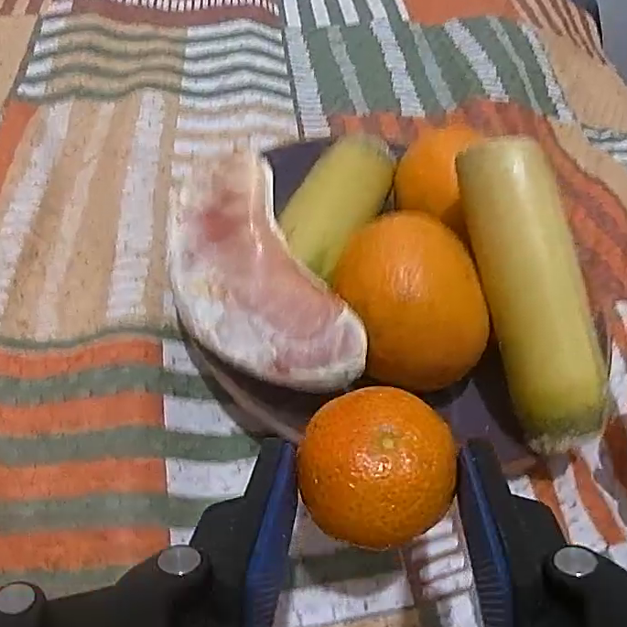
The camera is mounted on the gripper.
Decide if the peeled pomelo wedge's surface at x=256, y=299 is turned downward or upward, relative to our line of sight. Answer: upward
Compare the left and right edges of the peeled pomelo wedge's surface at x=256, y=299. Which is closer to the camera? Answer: the right edge
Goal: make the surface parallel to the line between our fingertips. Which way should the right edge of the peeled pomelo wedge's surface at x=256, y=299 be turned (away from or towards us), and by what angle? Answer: turn it away from us by 5 degrees
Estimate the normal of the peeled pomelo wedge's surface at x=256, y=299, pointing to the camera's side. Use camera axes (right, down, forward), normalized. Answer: (-0.18, -0.49, -0.85)
